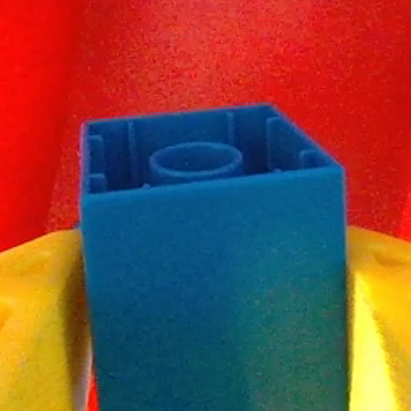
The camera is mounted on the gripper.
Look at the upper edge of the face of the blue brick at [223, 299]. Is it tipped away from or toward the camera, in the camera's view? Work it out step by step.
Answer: Normal (right, down, forward): x=0.09, y=0.39, z=-0.92
Result: toward
